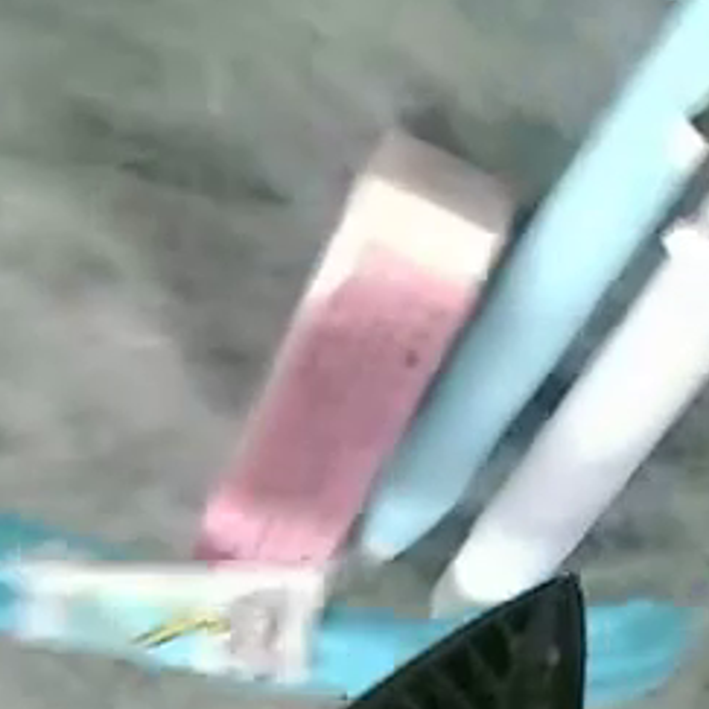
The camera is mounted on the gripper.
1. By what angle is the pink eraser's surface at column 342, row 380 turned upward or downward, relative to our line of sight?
Down by 27°
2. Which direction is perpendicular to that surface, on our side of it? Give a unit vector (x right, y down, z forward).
x=-0.24, y=0.43, z=-0.87
